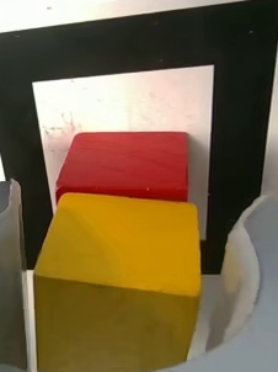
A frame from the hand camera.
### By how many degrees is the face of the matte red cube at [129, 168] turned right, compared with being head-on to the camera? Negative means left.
1

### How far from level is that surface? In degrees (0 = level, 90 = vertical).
89°

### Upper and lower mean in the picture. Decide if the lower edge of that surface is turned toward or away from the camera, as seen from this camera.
Toward

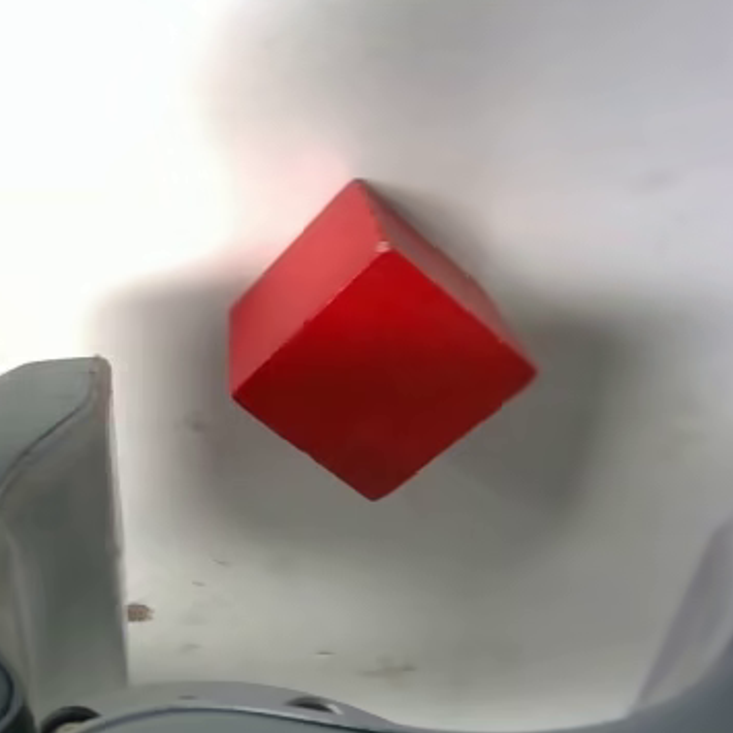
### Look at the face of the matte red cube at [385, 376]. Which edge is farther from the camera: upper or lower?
The lower edge

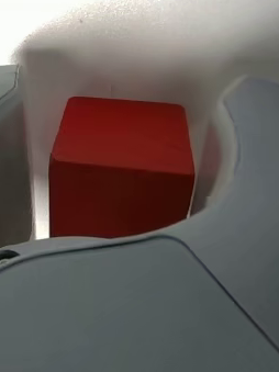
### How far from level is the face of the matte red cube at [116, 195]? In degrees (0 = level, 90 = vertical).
3°

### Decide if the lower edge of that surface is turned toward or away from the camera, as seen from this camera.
Away

